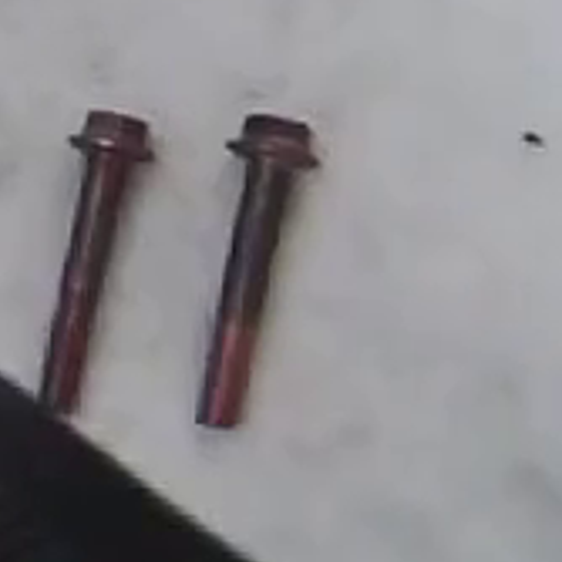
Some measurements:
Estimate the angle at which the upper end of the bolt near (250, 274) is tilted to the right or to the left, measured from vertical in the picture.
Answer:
right by 12 degrees
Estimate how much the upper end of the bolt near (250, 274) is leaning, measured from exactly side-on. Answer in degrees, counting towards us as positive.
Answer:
-1
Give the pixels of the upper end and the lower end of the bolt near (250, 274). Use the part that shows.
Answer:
(284, 119) and (216, 429)
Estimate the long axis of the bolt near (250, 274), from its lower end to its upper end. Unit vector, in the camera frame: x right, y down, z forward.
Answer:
x=0.22, y=-0.97, z=0.01
